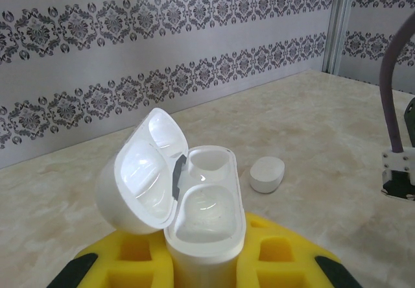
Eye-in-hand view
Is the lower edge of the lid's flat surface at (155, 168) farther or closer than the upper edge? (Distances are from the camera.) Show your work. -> Normal (right, down, forward): x=0.77, y=-0.51, z=-0.39
Result: Closer
